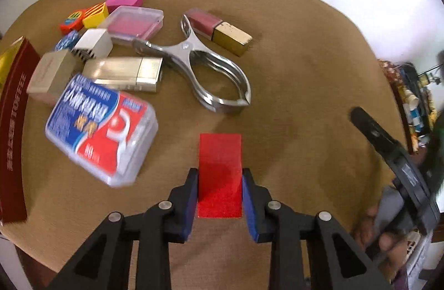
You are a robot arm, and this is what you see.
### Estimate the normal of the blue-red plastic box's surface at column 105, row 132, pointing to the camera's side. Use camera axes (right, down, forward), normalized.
(0.24, -0.23, -0.94)

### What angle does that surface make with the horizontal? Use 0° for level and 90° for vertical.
4°

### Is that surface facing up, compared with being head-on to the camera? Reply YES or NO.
YES

